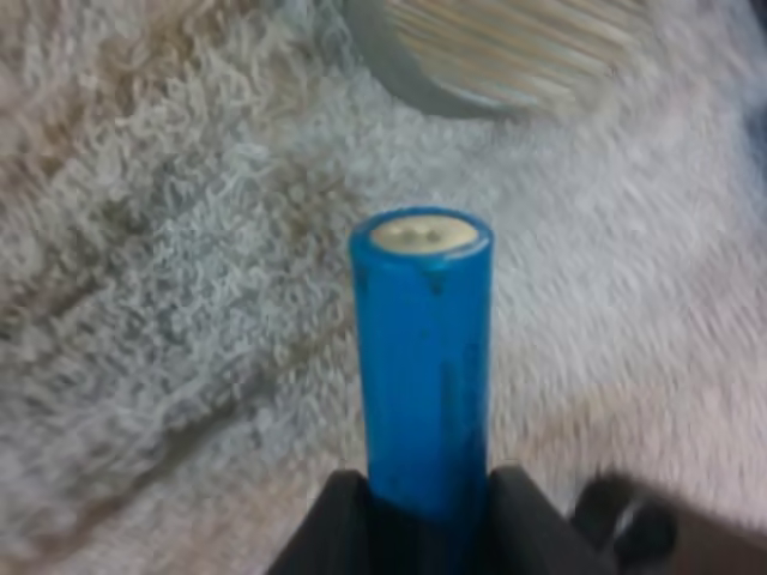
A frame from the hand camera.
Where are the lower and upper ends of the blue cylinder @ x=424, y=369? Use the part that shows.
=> x=435, y=538 and x=413, y=208
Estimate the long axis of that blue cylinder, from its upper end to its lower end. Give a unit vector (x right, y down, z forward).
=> (0.08, 0.90, 0.43)
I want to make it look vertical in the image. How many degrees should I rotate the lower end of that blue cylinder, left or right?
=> turn it 4 degrees left
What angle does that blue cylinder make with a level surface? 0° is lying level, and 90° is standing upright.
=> 13 degrees
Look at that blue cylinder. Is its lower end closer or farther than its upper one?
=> farther
